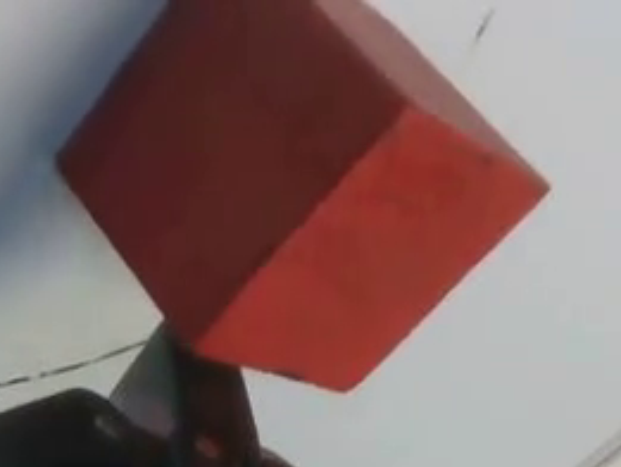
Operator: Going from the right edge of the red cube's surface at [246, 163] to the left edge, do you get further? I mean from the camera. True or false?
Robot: True
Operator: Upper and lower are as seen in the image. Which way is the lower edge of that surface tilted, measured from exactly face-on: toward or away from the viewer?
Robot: Toward
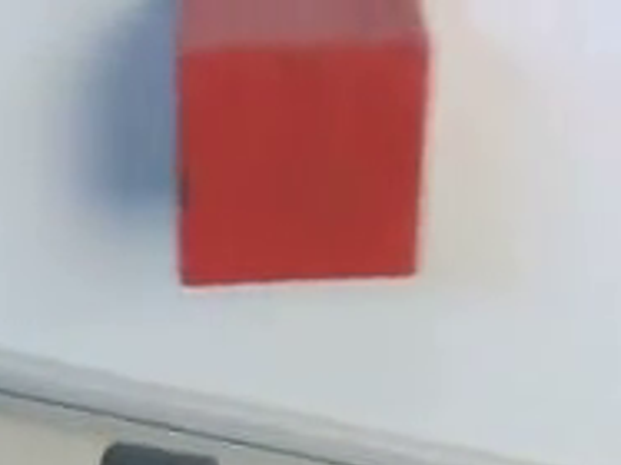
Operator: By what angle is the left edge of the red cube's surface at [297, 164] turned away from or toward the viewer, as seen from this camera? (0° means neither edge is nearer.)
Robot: Toward by 3°
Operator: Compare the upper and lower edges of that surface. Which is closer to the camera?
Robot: Upper
